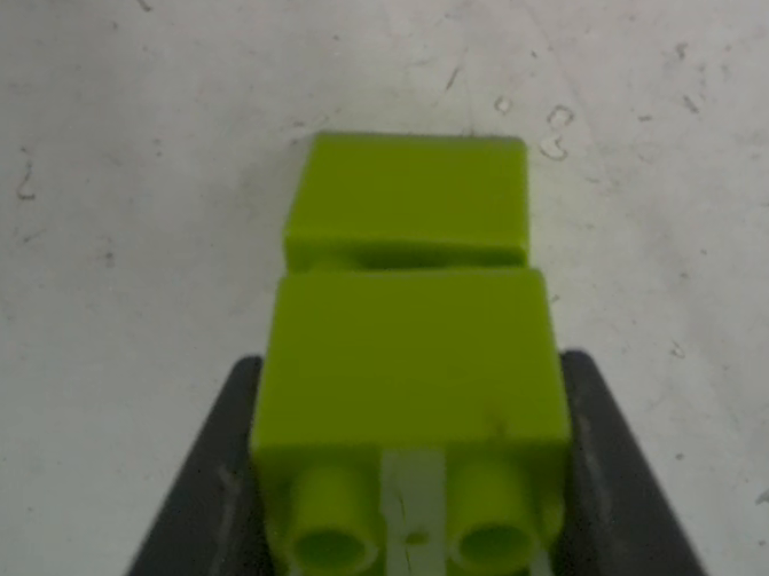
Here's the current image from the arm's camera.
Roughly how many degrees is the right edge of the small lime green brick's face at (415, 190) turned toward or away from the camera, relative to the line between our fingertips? Away from the camera by 1°
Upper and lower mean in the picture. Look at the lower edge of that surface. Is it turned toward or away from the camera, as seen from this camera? Toward the camera
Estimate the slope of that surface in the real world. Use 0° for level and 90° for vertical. 87°
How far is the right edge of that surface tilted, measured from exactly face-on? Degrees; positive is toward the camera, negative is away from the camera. -2
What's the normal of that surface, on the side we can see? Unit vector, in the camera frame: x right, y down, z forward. (0.00, -0.62, -0.78)
